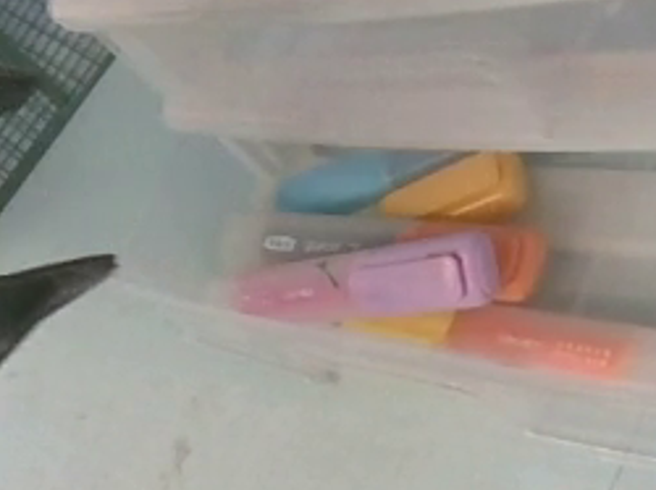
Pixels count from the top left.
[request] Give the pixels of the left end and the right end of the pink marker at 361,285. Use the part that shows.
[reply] 234,299 and 497,270
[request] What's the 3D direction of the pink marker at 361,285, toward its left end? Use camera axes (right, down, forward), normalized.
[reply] x=-0.76, y=0.09, z=0.65
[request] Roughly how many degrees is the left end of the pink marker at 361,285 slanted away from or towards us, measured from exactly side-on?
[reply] away by 40 degrees
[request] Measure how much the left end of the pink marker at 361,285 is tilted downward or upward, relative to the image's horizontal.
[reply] down by 6 degrees
